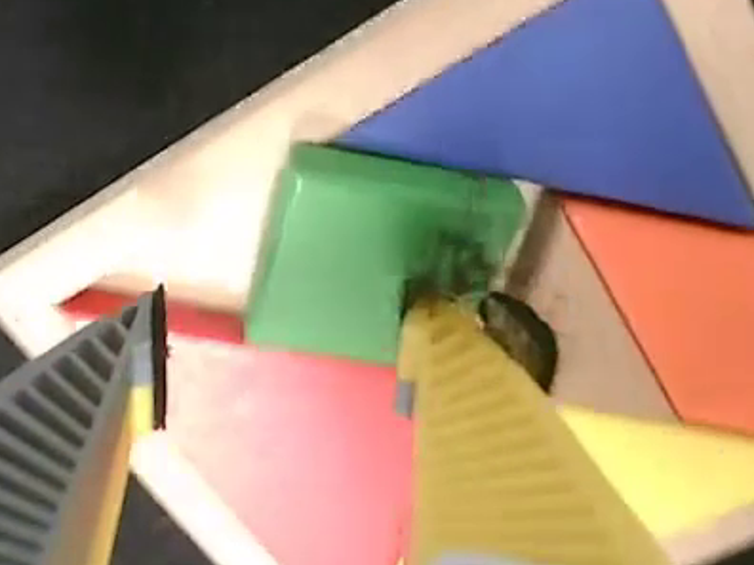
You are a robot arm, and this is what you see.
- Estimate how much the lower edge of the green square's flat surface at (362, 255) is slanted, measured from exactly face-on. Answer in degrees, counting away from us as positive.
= 34
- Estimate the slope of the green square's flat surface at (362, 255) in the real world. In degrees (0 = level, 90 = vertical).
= 4 degrees
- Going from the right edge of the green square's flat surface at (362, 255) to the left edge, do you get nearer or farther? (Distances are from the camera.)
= nearer
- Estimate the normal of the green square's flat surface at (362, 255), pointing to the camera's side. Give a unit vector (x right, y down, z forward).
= [0.15, 0.58, -0.80]
